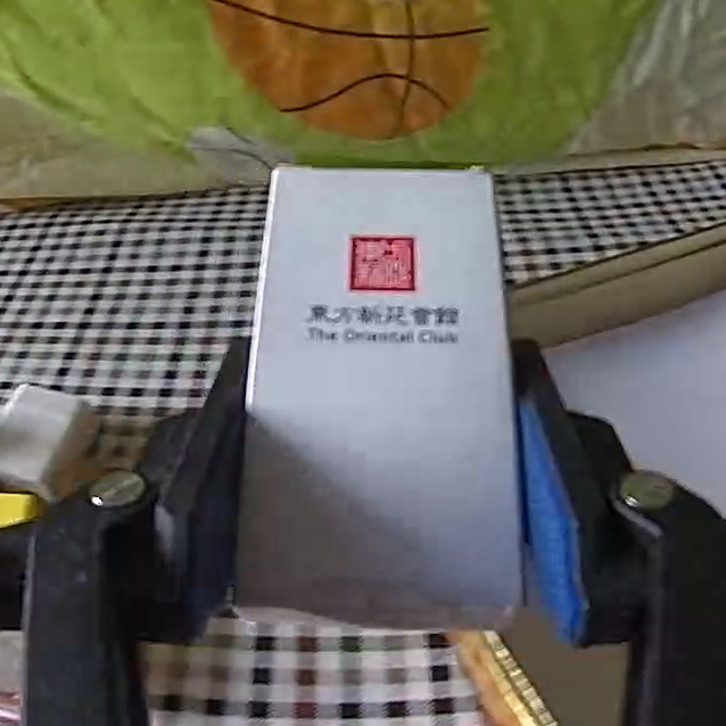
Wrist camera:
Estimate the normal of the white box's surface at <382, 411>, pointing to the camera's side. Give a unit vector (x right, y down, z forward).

[0.01, -0.34, -0.94]

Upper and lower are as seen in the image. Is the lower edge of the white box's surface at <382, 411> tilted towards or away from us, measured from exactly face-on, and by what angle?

16 deg towards us

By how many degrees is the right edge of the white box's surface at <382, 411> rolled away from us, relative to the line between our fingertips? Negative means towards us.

1

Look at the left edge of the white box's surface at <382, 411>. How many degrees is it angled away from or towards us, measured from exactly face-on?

2 deg towards us

